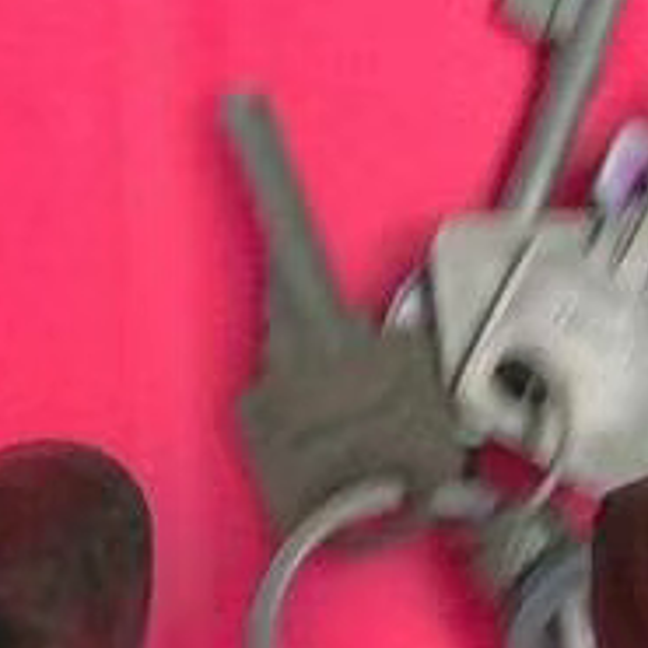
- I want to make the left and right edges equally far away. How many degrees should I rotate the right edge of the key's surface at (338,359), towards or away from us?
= turn it 3° away from us
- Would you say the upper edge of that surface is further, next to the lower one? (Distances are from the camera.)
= yep
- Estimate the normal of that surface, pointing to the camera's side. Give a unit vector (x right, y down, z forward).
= x=-0.05, y=-0.38, z=-0.92
